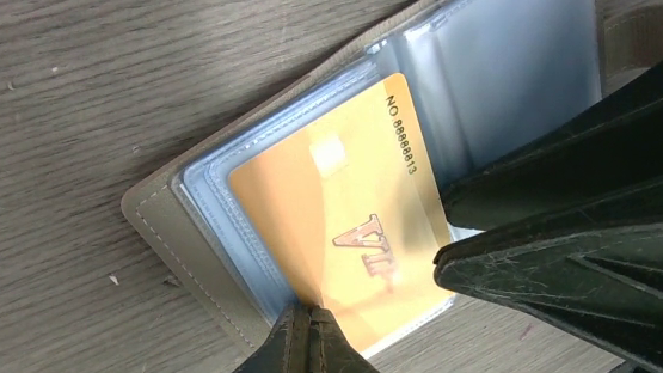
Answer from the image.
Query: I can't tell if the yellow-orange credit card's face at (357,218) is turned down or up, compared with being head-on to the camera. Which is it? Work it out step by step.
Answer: Normal (right, down, forward): [0.39, 0.33, -0.86]
Result: Down
